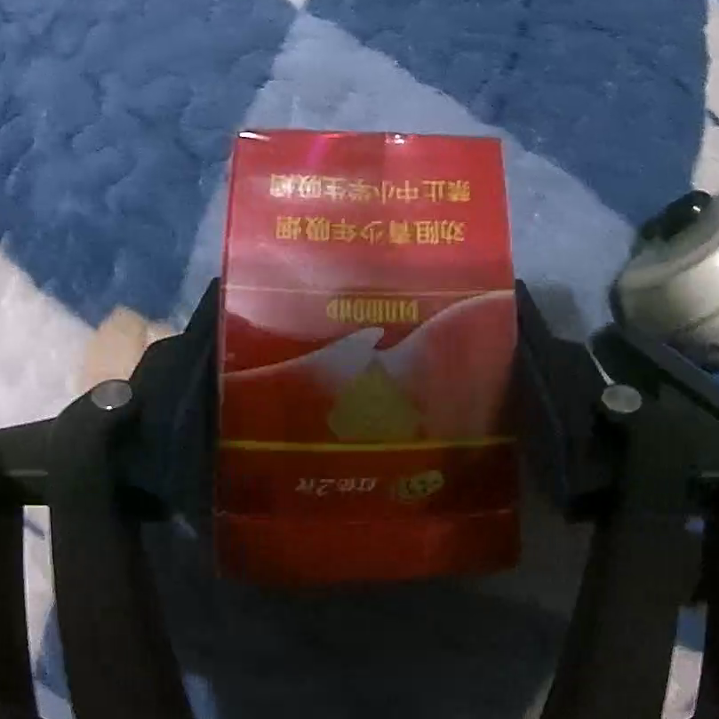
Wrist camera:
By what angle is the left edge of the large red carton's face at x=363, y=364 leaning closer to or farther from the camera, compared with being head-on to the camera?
4 degrees closer to the camera
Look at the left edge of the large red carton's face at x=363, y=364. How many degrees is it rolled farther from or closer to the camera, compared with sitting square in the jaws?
2 degrees closer to the camera
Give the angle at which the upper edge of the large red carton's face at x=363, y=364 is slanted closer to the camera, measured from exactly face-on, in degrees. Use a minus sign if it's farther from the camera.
-3
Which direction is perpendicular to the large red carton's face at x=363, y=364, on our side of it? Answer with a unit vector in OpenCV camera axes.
x=0.06, y=-0.06, z=-1.00
